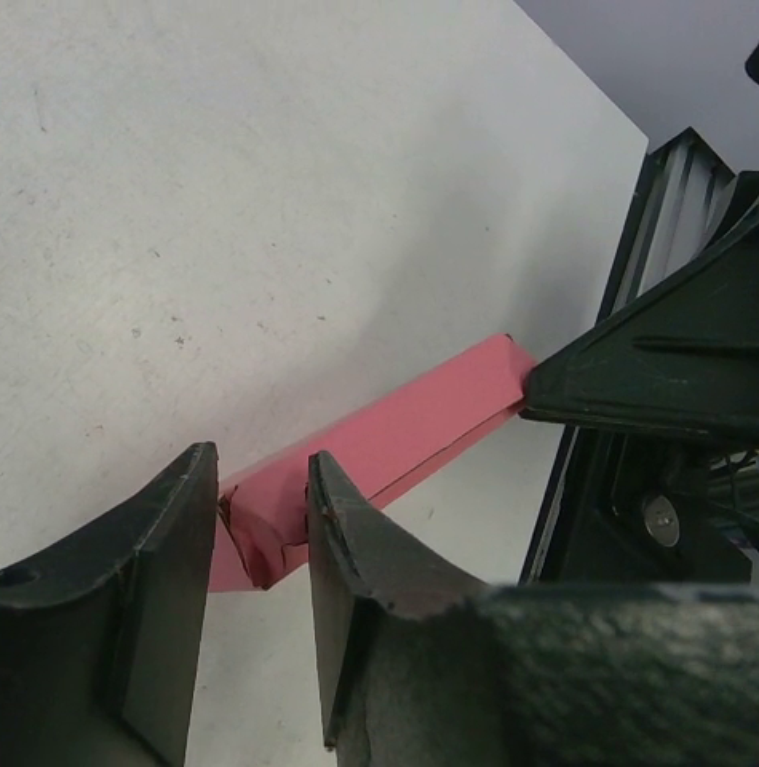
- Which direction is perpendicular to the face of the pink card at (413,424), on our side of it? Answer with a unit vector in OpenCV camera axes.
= x=0.36, y=-0.61, z=-0.70
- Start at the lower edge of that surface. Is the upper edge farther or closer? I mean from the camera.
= farther
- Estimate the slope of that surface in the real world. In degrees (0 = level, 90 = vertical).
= 20°
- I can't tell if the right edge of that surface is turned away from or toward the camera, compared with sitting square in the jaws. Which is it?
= away from the camera
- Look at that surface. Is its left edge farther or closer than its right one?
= closer
